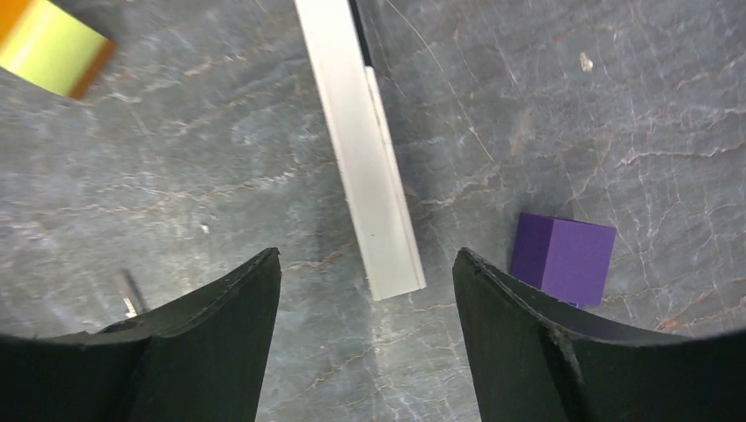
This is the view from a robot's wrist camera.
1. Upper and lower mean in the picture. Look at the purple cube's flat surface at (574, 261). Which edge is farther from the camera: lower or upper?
the lower edge
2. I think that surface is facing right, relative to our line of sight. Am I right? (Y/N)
Y
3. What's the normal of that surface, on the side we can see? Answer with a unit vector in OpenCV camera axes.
x=0.08, y=0.08, z=-0.99
